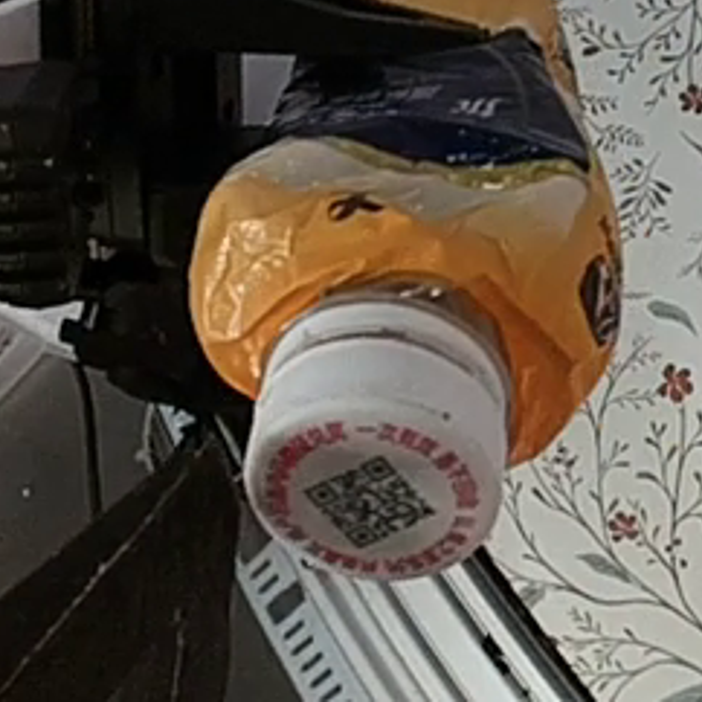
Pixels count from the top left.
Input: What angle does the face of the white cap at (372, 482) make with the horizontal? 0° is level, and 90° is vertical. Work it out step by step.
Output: Normal (right, down, forward): x=-0.09, y=0.59, z=-0.80
Up: x=-0.57, y=-0.28, z=-0.78
Result: 59°
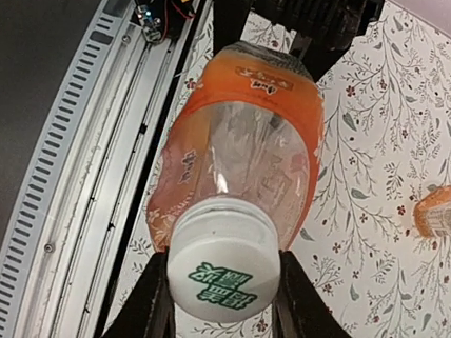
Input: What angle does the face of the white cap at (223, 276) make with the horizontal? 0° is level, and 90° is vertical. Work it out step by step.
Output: Normal (right, down, forward): x=0.00, y=0.37, z=-0.93
Up: x=0.30, y=-0.12, z=-0.94
Result: 34°
